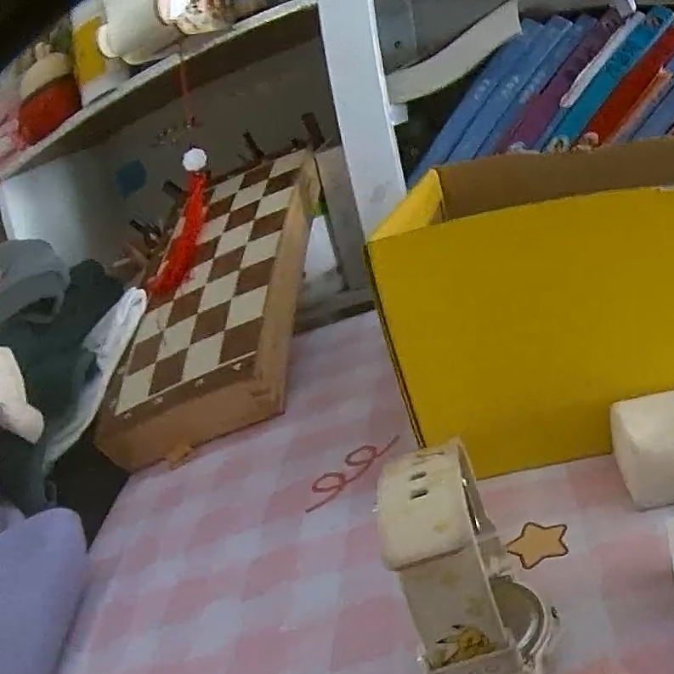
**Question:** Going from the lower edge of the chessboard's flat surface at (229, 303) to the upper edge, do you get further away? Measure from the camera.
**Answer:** Yep.

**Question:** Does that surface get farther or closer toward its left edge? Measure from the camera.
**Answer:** Farther.

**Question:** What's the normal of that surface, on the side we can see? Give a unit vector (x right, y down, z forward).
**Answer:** [-0.38, -0.64, -0.67]

